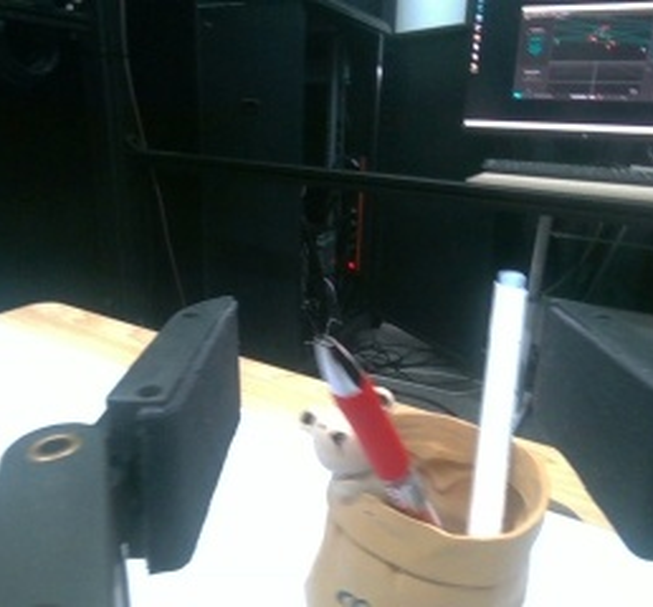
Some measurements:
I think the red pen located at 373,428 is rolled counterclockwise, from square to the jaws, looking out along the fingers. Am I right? Yes.
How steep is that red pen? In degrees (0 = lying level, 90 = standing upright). 61 deg.
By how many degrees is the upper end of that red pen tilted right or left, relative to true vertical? Left by 23 deg.
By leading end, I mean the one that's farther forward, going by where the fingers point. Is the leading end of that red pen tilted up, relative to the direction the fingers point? No.
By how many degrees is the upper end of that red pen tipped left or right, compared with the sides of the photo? Left by 28 deg.
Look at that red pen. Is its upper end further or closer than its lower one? Closer.
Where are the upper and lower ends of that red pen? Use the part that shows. 323,334 and 427,531
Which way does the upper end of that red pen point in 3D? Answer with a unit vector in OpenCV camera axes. (-0.38, -0.76, -0.53)
